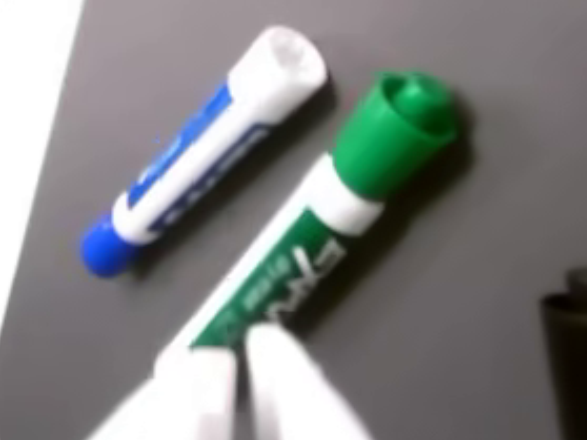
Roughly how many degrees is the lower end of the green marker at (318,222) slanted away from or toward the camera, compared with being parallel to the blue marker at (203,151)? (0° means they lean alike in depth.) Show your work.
Ends: lower (189,371); upper (440,82)
Axis, upper to lower (right, down, forward): [-0.51, 0.58, 0.63]
Other ends: lower (90,268); upper (310,42)
Other axis, upper to lower: [-0.57, 0.45, 0.69]
Result: Toward the camera by 4 degrees.
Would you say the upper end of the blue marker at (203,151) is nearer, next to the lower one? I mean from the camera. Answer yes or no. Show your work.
Ends: upper (310,42); lower (90,268)
Axis, lower to upper (right, down, forward): [0.57, -0.45, -0.69]
Result: Yes.
